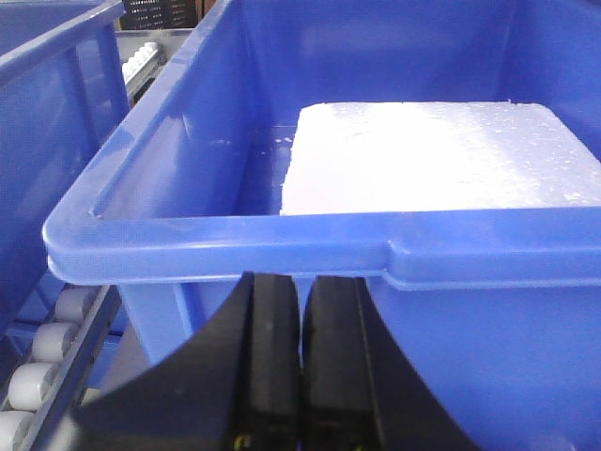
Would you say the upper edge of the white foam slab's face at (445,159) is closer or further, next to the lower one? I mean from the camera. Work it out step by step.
Normal (right, down, forward): [-0.01, -0.82, -0.58]
Result: Further

